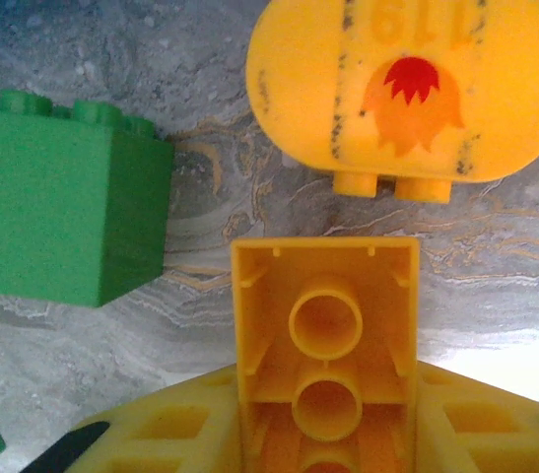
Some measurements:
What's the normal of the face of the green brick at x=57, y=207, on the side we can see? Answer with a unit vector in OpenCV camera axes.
[-0.15, 0.12, -0.98]
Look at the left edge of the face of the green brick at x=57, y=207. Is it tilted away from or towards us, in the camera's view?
away
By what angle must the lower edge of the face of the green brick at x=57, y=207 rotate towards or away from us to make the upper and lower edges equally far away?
turn it towards us by 4°
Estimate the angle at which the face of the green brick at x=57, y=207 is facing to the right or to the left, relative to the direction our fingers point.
left by 1°
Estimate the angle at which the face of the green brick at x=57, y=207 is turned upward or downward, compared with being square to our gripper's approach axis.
up by 19°
